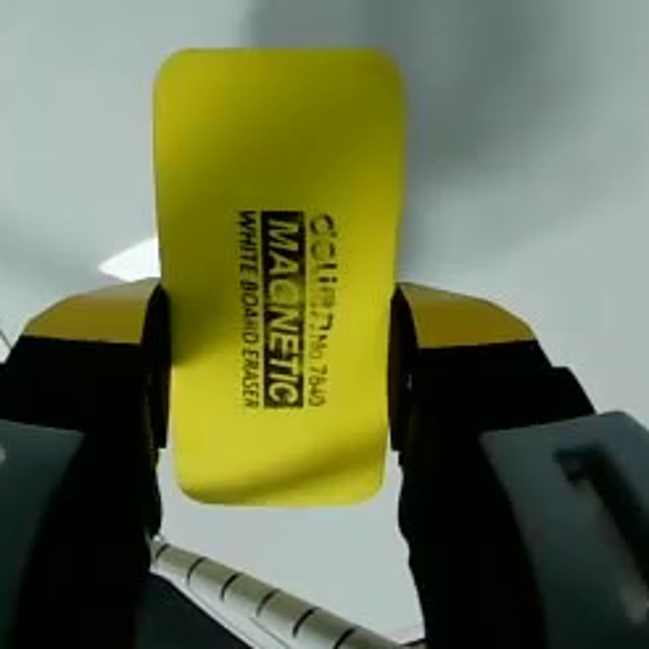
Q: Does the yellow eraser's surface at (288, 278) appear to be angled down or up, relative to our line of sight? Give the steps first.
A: Normal (right, down, forward): (0.03, 0.41, -0.91)
Result: Down.
